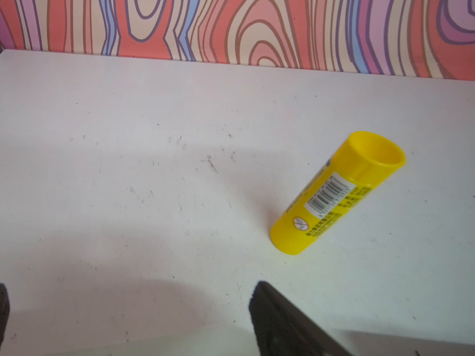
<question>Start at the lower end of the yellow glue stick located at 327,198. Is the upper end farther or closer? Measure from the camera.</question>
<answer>Closer.</answer>
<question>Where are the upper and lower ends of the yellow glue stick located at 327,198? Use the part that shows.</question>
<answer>386,138 and 278,248</answer>
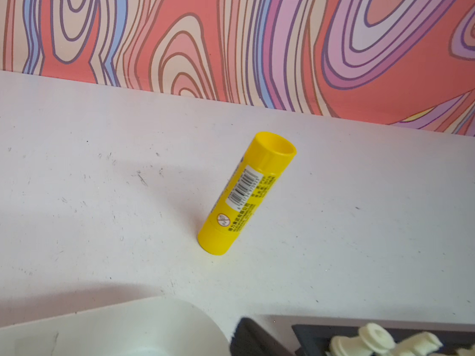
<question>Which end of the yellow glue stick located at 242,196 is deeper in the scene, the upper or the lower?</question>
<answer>Lower.</answer>
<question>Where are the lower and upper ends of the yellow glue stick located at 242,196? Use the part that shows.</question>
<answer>206,251 and 281,136</answer>
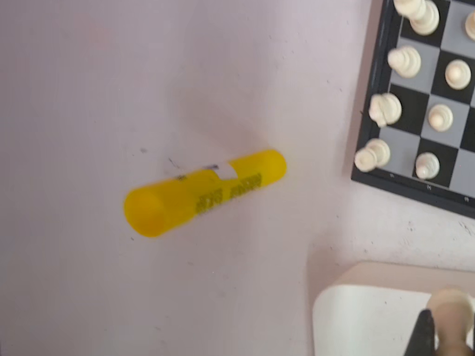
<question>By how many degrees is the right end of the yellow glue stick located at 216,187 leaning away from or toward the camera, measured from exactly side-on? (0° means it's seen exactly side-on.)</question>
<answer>Away by 43 degrees.</answer>
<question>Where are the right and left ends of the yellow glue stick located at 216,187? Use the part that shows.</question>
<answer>285,160 and 127,222</answer>
